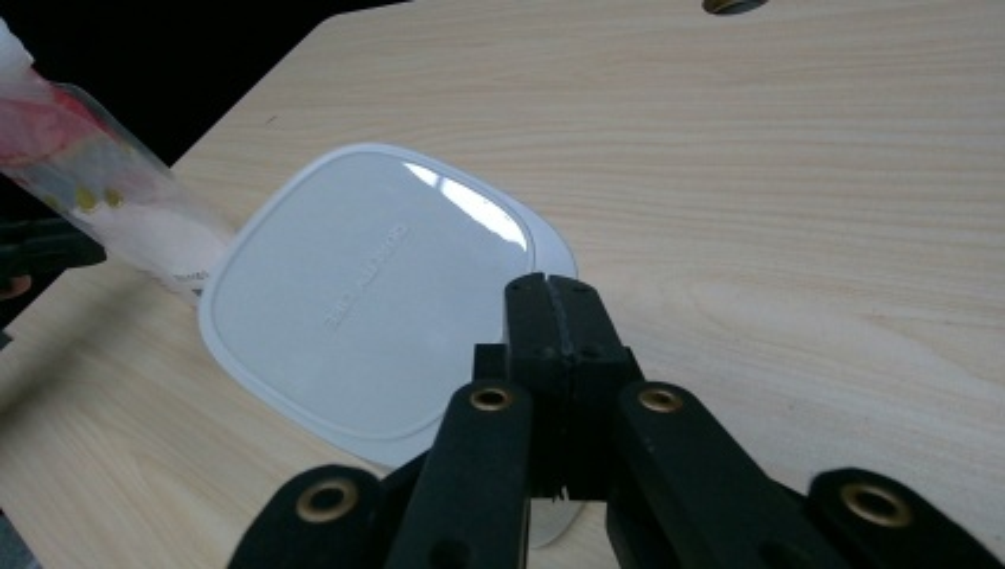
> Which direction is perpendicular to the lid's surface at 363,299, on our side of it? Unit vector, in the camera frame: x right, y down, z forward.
(-0.08, -0.35, -0.93)
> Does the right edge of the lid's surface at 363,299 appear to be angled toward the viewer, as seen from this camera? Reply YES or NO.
YES
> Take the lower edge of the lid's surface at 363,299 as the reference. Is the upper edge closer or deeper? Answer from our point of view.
Deeper
